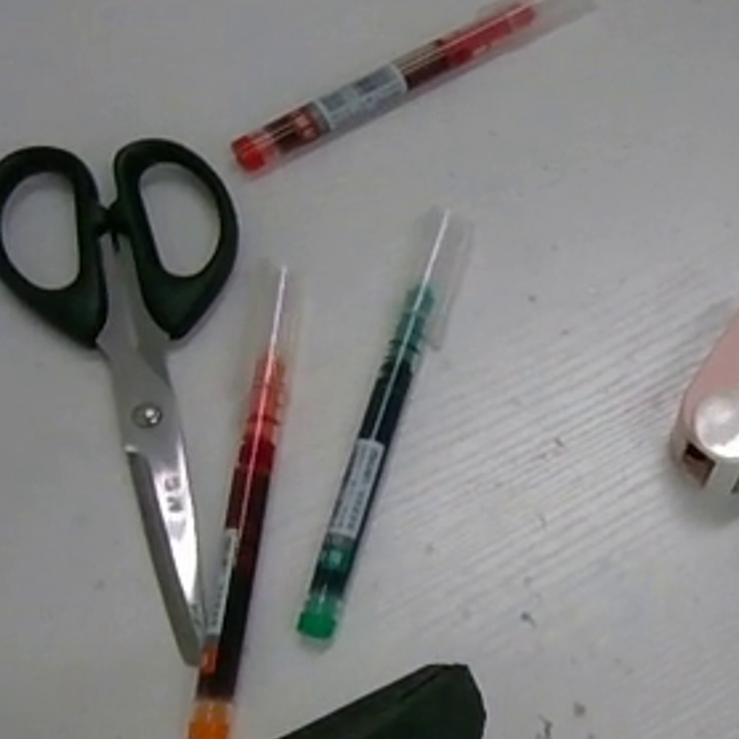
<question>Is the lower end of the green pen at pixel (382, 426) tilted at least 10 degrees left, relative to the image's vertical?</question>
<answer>yep</answer>
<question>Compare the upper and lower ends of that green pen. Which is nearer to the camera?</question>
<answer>the lower end</answer>
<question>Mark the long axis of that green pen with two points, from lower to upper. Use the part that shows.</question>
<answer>(308, 638) and (458, 215)</answer>
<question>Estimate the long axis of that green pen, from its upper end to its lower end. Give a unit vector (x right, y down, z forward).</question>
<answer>x=-0.32, y=0.84, z=-0.45</answer>
